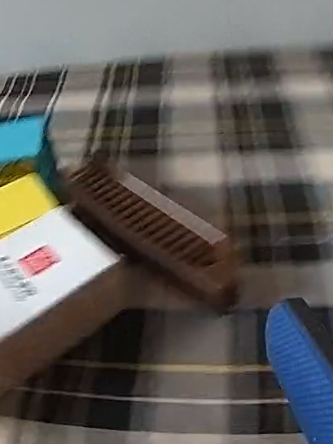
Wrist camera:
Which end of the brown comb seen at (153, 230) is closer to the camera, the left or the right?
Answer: Right
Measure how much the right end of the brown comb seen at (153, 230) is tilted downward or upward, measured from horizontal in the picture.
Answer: Down by 36 deg
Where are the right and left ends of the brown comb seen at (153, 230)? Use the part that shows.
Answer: (242, 294) and (64, 166)
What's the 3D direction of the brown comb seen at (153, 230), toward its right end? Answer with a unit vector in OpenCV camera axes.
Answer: x=0.70, y=0.48, z=-0.52
